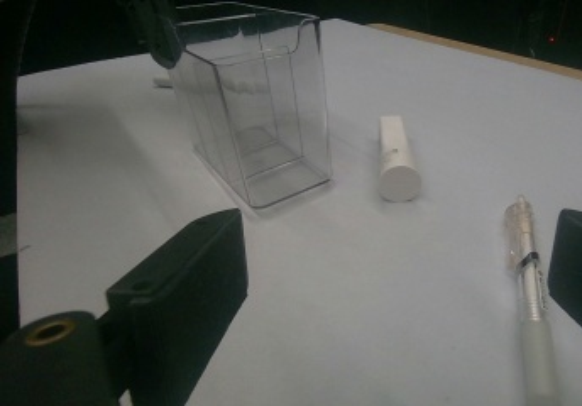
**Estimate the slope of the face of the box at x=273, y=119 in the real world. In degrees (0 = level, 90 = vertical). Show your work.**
Normal (right, down, forward): x=0.49, y=0.51, z=-0.71
Up: x=-0.13, y=-0.80, z=-0.59
Result: 87 degrees

